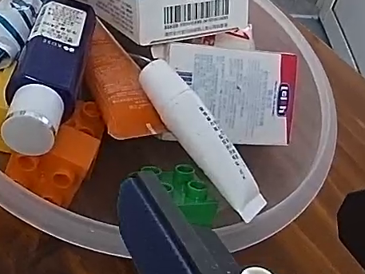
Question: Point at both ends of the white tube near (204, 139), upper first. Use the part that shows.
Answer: (145, 65) and (258, 214)

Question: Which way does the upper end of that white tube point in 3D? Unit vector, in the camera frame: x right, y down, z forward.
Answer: (-0.61, -0.77, 0.17)

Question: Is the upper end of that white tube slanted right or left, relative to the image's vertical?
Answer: left

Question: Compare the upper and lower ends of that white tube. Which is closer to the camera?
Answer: the lower end

